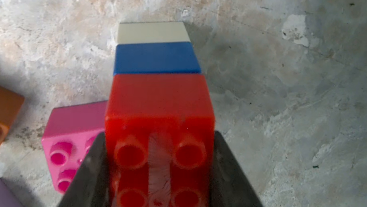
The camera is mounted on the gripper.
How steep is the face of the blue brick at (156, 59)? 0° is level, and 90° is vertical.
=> 89°
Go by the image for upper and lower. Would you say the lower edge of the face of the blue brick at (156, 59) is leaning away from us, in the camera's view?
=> no
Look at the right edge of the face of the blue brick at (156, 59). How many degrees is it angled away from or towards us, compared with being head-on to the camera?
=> away by 3°
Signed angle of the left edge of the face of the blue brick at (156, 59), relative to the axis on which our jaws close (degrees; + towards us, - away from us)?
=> 1
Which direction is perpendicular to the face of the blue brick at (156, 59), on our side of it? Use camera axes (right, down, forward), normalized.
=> [0.07, -0.76, -0.64]
